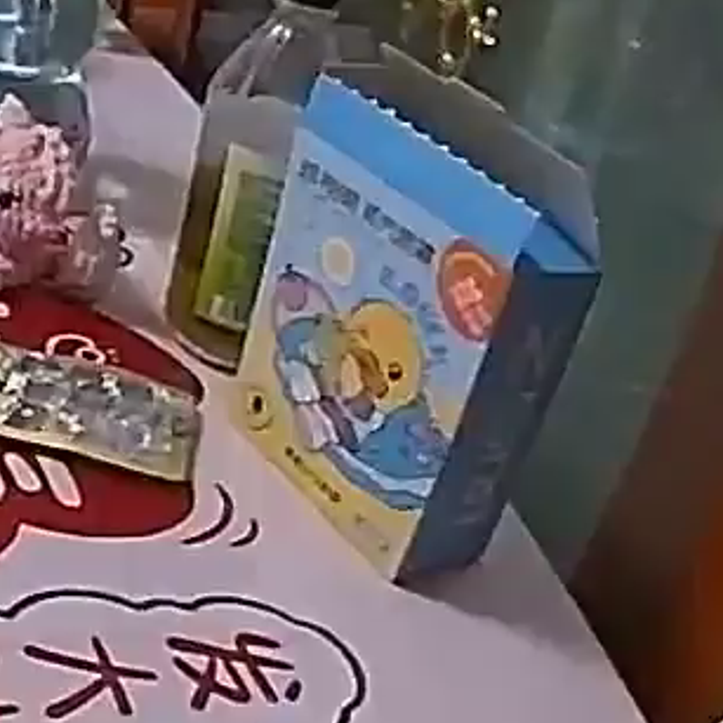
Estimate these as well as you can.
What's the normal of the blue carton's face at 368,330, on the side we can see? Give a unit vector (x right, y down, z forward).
[-0.67, 0.14, -0.73]

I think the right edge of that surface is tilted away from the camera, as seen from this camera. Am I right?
No

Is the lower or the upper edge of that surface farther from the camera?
Lower

